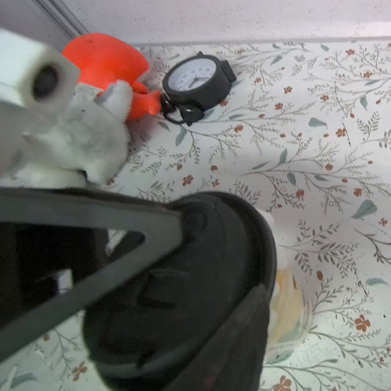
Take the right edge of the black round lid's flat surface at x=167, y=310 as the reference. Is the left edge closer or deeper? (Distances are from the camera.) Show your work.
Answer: Normal (right, down, forward): [-0.49, -0.59, -0.64]
Result: deeper
